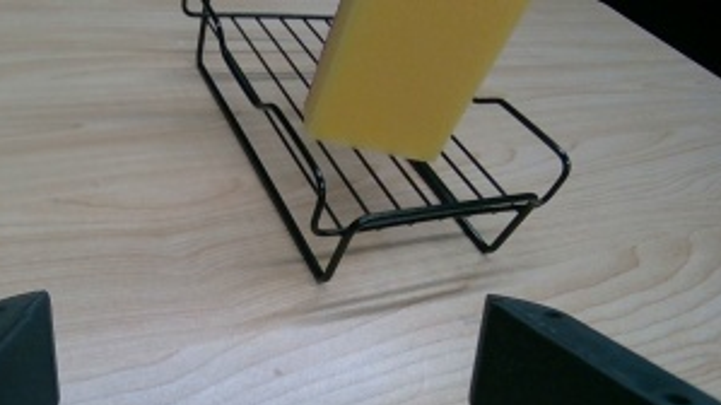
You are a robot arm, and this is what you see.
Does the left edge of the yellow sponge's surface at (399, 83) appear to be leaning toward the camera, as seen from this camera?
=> Yes
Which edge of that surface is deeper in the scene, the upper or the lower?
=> Lower
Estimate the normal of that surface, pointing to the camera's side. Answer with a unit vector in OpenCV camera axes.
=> (0.12, 0.65, -0.75)
